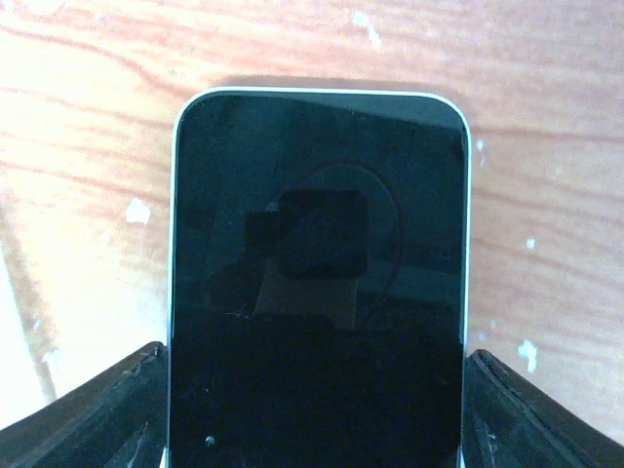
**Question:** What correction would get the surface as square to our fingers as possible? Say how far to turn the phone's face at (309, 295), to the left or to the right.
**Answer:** turn it to the left by 1°

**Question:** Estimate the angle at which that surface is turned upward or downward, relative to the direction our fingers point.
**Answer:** upward by 27°

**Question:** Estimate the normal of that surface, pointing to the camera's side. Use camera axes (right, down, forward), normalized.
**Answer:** [-0.01, 0.01, -1.00]

